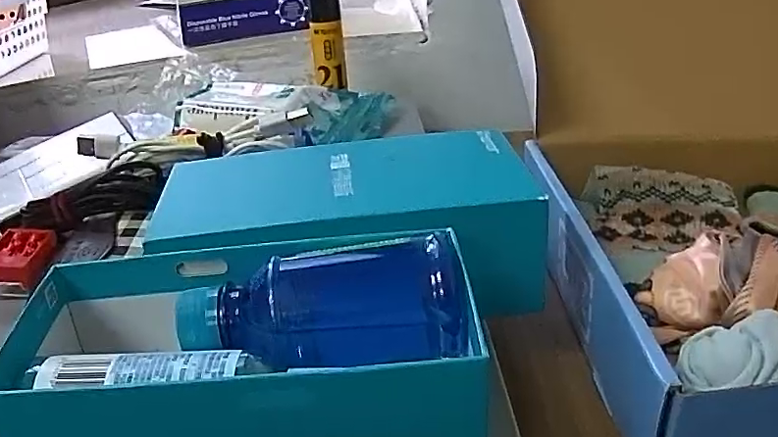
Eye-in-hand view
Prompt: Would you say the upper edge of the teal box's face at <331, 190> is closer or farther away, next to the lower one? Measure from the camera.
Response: farther away

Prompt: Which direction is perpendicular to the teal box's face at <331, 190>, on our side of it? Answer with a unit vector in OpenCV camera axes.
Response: [-0.07, -0.89, -0.44]

